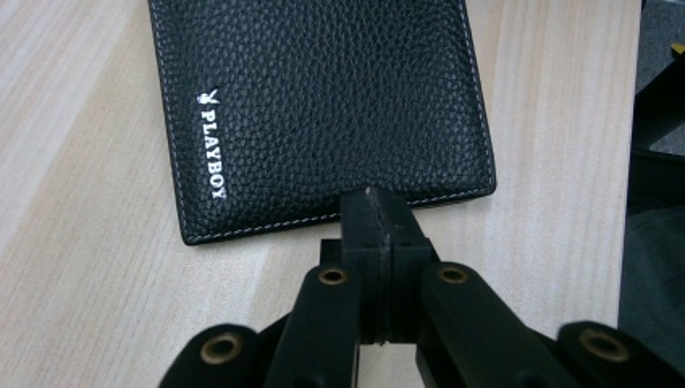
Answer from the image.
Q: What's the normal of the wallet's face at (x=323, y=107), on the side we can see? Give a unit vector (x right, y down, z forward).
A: x=0.06, y=-0.17, z=-0.98
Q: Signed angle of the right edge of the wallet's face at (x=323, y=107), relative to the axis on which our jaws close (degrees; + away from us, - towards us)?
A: 3
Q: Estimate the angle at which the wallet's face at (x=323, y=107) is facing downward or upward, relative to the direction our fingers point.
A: Upward by 27°
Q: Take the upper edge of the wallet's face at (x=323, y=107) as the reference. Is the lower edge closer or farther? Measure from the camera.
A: Closer
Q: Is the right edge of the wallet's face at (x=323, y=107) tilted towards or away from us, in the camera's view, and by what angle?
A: 0°
